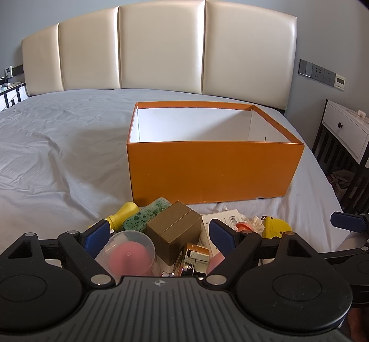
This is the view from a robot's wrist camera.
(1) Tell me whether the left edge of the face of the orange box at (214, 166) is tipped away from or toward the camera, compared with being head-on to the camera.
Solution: Toward the camera.
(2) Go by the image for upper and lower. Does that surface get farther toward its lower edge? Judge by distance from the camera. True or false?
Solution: True.
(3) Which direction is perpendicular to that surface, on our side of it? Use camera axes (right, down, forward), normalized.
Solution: (0.14, 0.59, -0.80)
